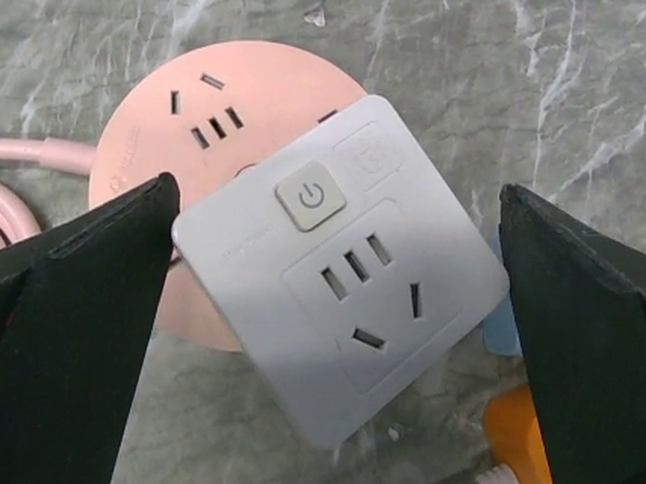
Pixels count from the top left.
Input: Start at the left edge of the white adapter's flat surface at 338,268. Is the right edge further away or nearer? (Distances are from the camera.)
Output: further away
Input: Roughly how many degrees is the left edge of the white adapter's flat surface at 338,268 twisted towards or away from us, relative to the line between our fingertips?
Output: towards us by 13 deg
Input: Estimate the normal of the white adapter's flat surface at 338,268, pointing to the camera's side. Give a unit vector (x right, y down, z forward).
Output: [0.17, -0.05, -0.98]
